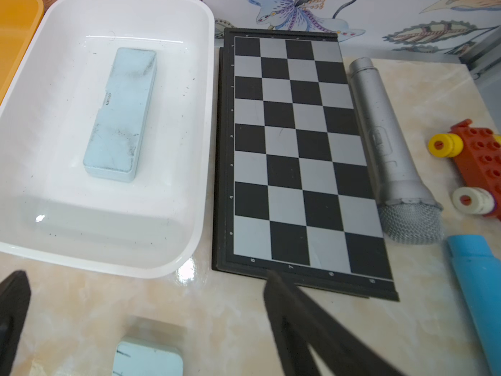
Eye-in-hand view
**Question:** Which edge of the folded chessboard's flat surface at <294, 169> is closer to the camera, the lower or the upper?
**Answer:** lower

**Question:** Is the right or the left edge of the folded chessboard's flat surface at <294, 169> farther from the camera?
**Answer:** right

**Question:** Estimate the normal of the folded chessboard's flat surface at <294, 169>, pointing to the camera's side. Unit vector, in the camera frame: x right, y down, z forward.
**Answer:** [0.29, -0.32, -0.90]

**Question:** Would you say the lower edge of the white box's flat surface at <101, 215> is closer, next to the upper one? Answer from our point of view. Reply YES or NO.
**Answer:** YES

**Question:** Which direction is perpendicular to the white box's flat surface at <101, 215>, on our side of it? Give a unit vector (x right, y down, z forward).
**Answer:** [0.30, -0.30, -0.90]

